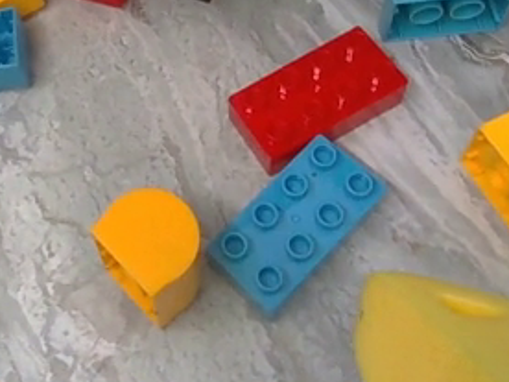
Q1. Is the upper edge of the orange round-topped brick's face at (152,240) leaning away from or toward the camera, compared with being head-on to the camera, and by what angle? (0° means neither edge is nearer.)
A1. 16 degrees away from the camera

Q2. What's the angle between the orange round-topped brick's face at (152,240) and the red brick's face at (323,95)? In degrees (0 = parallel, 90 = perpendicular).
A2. 3 degrees

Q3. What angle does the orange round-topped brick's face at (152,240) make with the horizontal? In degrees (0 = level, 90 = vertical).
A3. 2 degrees

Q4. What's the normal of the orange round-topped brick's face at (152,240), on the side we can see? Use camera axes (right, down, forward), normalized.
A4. x=0.03, y=-0.34, z=-0.94

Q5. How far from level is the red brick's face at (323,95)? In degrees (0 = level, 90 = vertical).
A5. 2 degrees

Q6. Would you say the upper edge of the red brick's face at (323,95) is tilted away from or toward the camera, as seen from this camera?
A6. away from the camera

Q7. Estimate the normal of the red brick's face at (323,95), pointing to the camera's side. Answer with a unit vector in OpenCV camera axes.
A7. x=0.01, y=-0.30, z=-0.95

